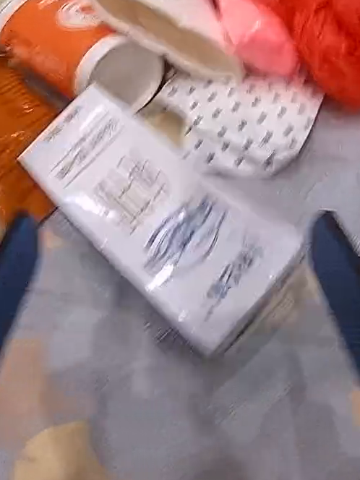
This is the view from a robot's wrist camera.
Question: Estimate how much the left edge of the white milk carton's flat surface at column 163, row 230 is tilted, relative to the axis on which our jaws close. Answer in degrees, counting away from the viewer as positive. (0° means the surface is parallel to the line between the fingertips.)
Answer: 14

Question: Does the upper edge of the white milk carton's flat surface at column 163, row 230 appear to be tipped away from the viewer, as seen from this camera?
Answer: Yes

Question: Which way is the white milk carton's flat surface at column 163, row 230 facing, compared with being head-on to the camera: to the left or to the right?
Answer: To the left

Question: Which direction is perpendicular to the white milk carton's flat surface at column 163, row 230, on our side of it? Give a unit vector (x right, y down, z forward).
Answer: x=-0.24, y=-0.33, z=-0.91

